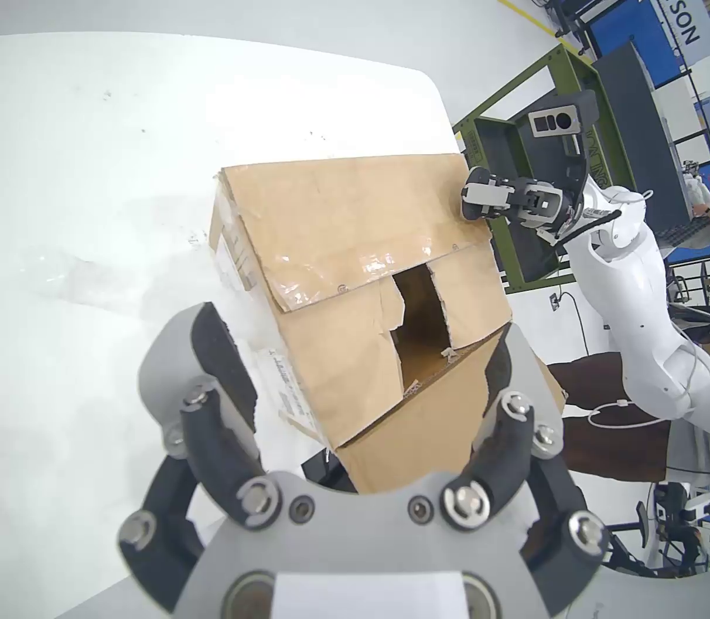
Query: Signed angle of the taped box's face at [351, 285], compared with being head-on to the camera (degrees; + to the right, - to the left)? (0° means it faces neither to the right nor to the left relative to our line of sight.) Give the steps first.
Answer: Normal (right, down, forward): (0.51, -0.10, -0.85)
Result: 31
